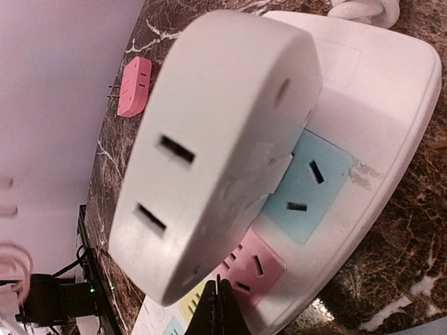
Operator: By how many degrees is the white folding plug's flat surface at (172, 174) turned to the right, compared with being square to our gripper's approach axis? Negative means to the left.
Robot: -28
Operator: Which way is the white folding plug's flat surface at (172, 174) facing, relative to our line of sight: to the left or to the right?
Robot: left
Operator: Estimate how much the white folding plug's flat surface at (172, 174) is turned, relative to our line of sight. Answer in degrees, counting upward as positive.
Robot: -8
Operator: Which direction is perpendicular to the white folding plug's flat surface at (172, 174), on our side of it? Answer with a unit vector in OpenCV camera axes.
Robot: x=-0.44, y=0.08, z=-0.90
